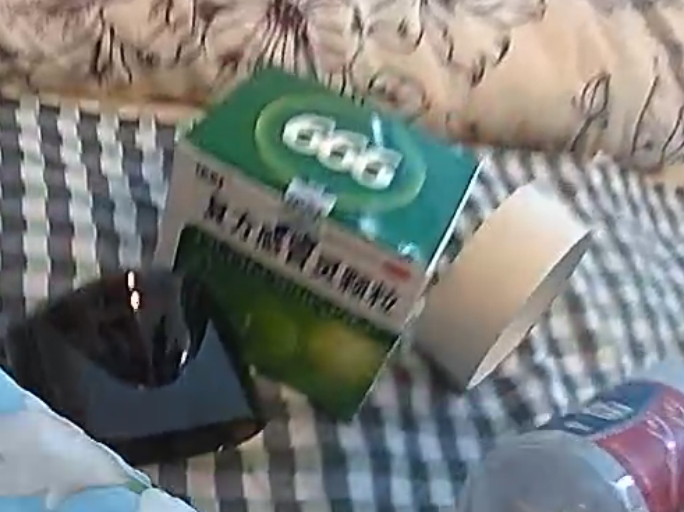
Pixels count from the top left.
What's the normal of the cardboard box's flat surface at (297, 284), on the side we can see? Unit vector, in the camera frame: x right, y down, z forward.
[-0.32, 0.51, -0.80]

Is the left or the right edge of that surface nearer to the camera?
right

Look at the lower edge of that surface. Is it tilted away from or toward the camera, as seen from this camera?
away

